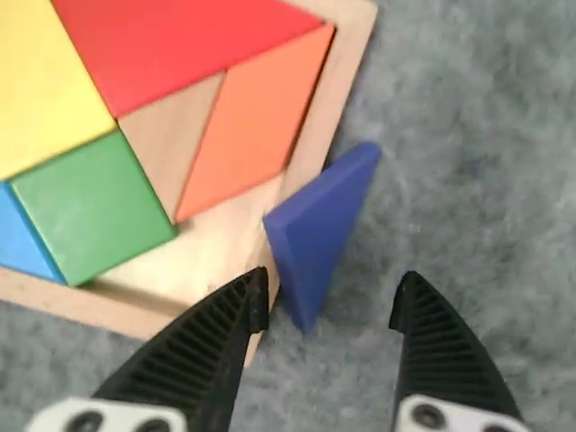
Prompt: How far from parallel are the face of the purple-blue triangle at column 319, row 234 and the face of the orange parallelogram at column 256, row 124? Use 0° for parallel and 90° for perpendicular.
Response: 38 deg

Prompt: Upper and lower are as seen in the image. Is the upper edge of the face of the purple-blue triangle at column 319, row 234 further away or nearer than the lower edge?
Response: Nearer

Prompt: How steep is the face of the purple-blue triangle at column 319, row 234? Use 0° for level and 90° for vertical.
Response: 36 deg

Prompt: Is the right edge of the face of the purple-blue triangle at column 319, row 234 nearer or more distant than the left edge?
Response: More distant

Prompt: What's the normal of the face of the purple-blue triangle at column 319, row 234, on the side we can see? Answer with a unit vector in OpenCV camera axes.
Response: x=0.63, y=0.31, z=-0.71

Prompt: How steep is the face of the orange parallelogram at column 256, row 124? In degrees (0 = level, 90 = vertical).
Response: 3 deg

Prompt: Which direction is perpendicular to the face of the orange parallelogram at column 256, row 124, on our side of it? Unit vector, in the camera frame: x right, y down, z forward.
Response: x=0.07, y=0.12, z=-0.99

